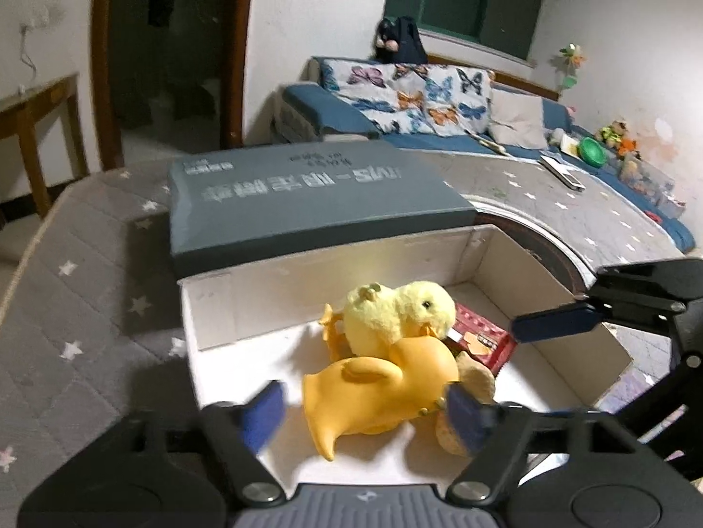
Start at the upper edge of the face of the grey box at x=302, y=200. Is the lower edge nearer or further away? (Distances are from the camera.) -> Nearer.
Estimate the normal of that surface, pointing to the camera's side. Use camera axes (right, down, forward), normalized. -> (0.11, -0.79, -0.60)
